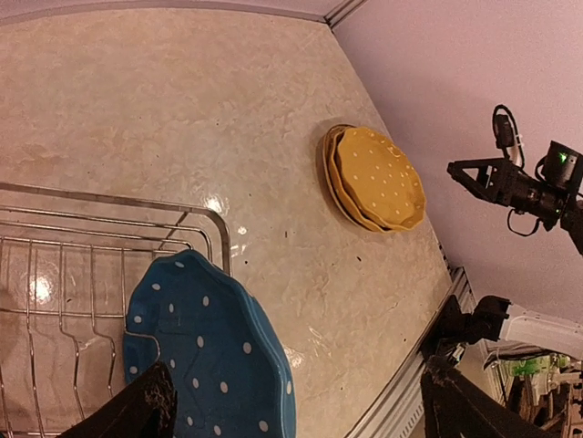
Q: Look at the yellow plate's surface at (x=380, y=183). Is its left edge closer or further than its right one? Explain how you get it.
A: Normal (right, down, forward): [0.49, -0.39, -0.78]
Result: closer
